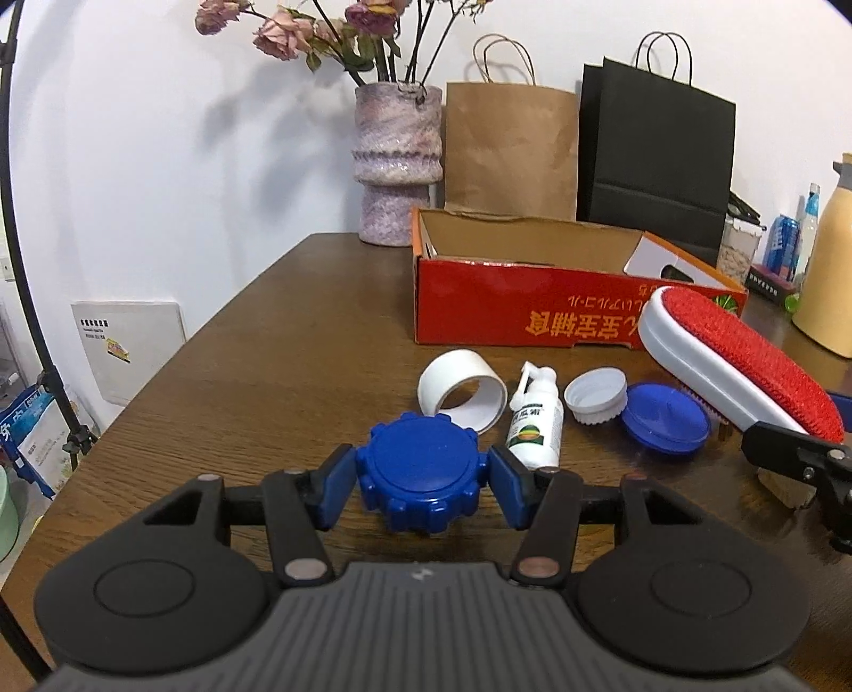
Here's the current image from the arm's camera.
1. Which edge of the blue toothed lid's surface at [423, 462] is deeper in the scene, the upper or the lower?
the upper edge
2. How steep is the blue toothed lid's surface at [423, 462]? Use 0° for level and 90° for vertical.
5 degrees
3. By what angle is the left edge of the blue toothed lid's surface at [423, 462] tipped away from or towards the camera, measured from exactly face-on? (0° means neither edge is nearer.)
0 degrees
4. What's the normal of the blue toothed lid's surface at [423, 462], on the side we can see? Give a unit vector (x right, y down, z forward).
[0.00, -0.83, -0.55]
